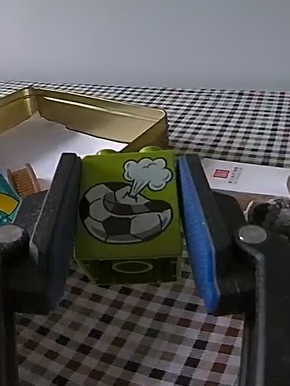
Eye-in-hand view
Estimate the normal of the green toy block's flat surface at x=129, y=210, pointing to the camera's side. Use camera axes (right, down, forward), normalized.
(-0.05, -0.45, -0.89)
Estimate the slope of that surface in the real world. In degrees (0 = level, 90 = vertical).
27 degrees
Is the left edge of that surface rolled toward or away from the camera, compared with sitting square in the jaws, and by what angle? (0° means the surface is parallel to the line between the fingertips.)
5 degrees away from the camera
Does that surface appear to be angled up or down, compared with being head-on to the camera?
Up
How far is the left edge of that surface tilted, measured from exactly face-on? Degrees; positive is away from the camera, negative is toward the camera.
5
